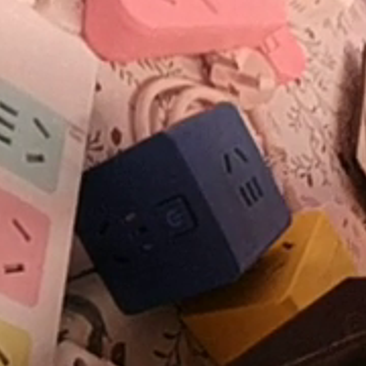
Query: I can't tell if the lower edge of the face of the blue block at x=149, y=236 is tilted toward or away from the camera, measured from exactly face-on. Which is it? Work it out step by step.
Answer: Normal (right, down, forward): x=-0.44, y=0.28, z=-0.85
Result: Away
